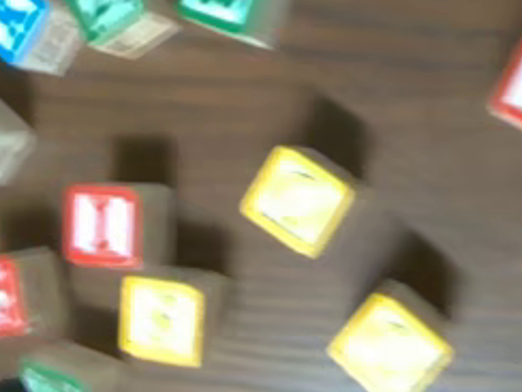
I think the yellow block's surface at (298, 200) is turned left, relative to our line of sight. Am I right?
yes
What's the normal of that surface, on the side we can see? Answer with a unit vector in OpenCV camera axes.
x=-0.33, y=0.07, z=-0.94
